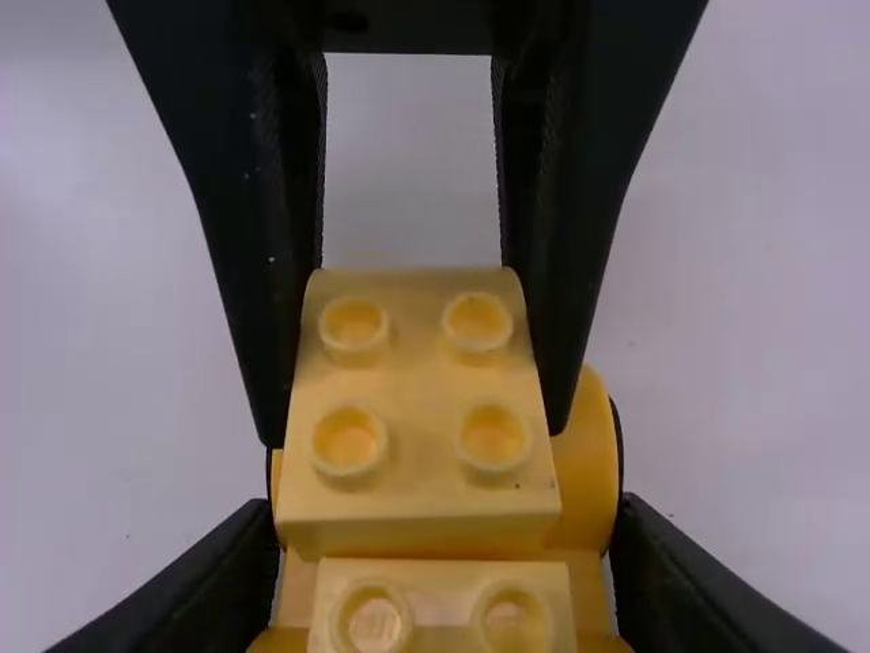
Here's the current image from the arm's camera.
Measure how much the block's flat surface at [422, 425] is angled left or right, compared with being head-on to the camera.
4 degrees left
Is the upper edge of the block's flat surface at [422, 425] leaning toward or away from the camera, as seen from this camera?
Away
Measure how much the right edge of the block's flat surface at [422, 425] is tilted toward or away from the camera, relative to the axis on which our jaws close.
1 degree toward
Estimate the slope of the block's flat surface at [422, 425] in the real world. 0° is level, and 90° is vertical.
3 degrees
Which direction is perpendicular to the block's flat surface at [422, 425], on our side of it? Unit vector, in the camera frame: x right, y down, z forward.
(-0.04, -0.55, -0.83)
